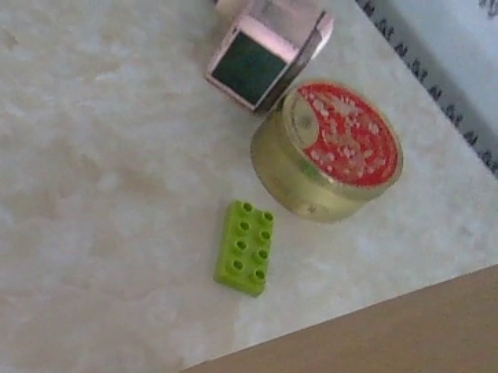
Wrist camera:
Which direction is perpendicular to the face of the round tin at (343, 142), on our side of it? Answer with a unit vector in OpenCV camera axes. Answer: x=0.51, y=-0.55, z=-0.66
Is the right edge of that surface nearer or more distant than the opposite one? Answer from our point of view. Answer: More distant
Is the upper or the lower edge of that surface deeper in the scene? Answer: Upper
